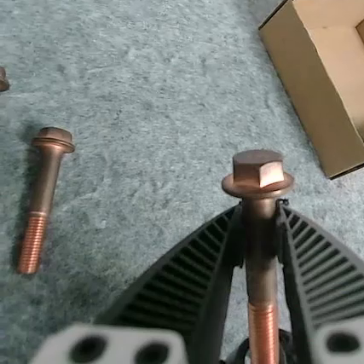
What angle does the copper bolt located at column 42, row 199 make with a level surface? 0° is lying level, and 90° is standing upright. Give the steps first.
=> Ends: upper column 58, row 128; lower column 26, row 274
Axis, lower to upper (right, down, forward): (0.10, -0.97, 0.23)
Up: (0.40, -0.27, -0.87)
Result: 6 deg
